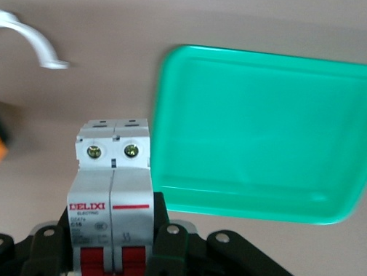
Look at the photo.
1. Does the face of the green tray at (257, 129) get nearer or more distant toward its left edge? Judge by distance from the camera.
nearer
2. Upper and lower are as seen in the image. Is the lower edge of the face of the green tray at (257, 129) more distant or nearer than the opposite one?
more distant
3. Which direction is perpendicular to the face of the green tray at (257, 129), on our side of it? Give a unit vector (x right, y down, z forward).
[0.13, 0.49, -0.86]
